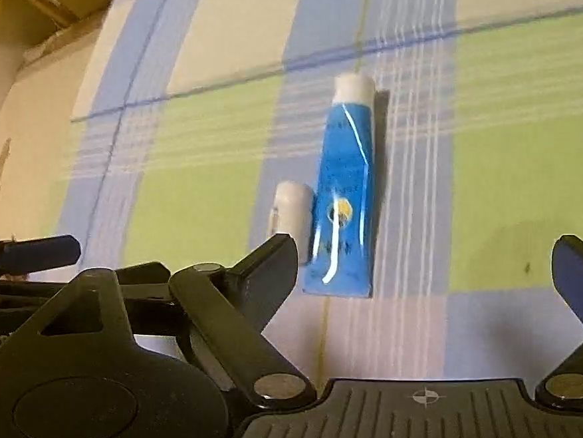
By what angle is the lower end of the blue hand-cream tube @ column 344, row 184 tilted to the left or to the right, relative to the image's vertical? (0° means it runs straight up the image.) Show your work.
Ends: lower column 337, row 295; upper column 354, row 73
Result: 4° left.

